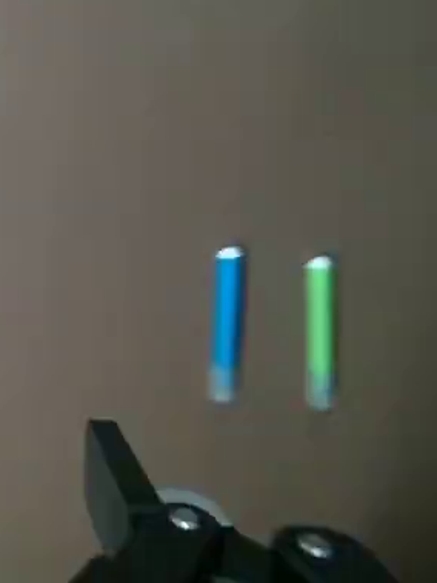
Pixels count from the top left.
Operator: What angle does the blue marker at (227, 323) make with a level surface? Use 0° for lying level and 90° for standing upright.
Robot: 2°
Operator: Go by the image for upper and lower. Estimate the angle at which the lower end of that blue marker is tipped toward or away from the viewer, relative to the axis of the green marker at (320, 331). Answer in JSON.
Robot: {"direction": "toward", "degrees": 2}
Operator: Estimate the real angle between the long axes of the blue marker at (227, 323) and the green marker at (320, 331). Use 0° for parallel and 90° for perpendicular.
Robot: 5°
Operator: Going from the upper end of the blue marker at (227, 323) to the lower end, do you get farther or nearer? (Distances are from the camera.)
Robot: farther
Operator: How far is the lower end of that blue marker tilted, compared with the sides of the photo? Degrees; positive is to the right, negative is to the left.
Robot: -3
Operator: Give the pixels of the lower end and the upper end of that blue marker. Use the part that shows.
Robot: (222, 403) and (231, 246)
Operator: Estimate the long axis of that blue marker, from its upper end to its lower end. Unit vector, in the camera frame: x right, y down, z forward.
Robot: (-0.07, 0.92, 0.39)
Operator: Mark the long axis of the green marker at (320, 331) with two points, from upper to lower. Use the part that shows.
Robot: (321, 256) and (319, 410)
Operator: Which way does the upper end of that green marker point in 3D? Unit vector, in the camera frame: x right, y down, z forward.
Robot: (-0.01, -0.91, -0.41)
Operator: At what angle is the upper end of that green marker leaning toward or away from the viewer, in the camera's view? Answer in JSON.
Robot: {"direction": "toward", "degrees": 28}
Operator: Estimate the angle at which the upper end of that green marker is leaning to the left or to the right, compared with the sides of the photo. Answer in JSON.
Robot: {"direction": "right", "degrees": 1}
